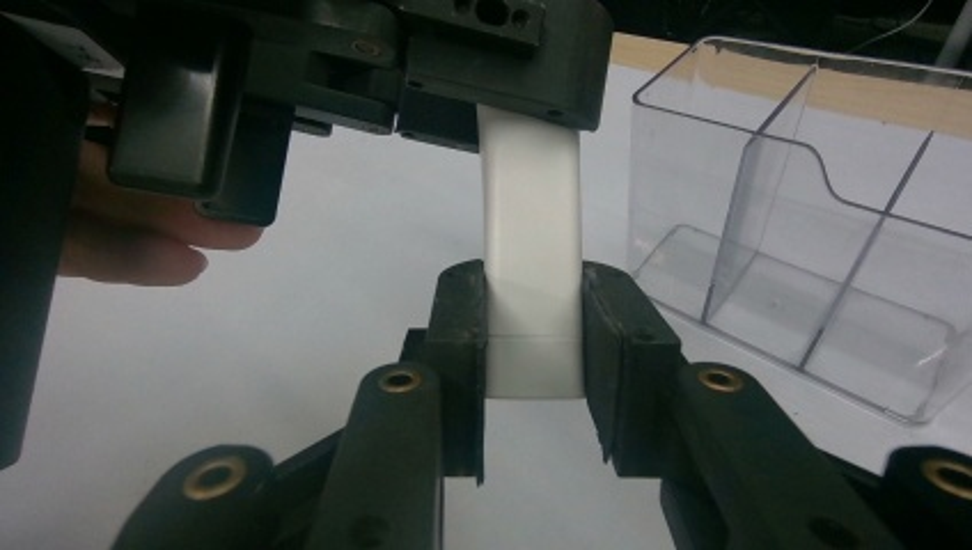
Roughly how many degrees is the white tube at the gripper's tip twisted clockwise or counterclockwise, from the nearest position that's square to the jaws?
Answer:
Clockwise by 1°
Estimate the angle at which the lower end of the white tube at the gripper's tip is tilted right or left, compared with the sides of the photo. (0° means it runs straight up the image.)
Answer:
Left by 1°
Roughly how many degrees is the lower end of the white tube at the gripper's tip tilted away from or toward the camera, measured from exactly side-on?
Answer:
Toward by 4°
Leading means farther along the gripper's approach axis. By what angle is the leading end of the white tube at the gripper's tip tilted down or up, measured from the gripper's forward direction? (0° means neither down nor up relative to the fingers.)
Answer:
Up by 71°
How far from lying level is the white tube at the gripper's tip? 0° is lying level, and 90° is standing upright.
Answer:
41°
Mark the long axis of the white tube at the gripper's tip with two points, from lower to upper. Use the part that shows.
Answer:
(530,397) and (535,103)
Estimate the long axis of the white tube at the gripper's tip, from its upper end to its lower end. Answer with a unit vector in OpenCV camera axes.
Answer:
x=-0.02, y=1.00, z=-0.01
